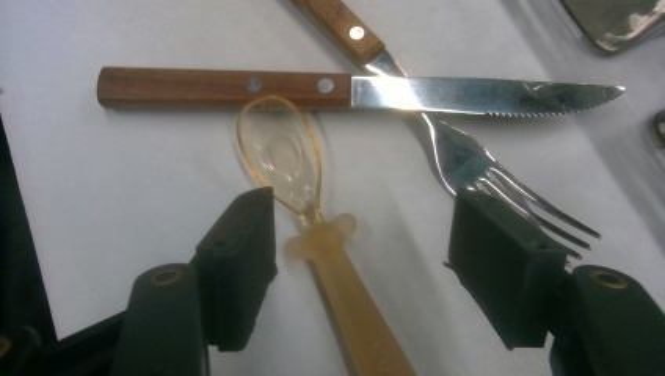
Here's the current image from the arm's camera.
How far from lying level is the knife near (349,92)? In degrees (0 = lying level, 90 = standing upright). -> 0 degrees
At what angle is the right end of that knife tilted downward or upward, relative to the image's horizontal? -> 2 degrees down
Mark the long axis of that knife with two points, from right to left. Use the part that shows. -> (618,103) and (95,83)
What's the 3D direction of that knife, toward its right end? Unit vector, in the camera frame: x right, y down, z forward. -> [1.00, 0.03, 0.02]
